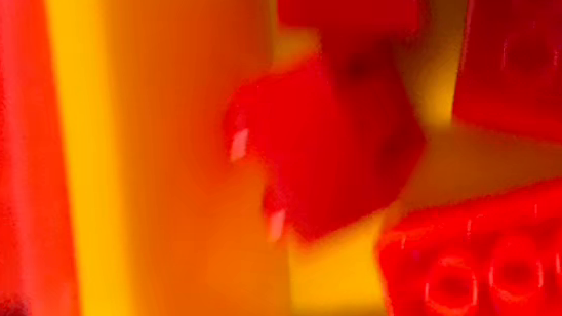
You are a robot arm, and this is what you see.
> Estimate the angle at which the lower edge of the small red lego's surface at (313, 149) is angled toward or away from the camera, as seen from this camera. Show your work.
Normal (right, down, forward): [0.26, -0.02, -0.96]
Result: Toward the camera by 2 degrees
